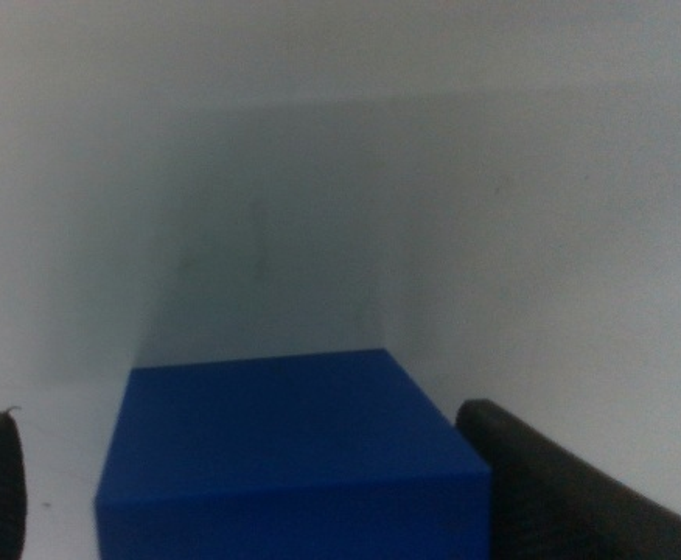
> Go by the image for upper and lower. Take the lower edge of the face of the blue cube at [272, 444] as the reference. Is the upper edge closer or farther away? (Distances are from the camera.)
Farther away.
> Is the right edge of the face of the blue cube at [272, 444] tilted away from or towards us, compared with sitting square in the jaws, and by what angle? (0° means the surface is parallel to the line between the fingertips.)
1 degree towards us.
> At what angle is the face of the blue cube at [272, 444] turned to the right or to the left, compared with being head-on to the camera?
3 degrees to the left.
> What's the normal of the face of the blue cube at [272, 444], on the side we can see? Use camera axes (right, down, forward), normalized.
x=-0.01, y=-0.97, z=-0.25
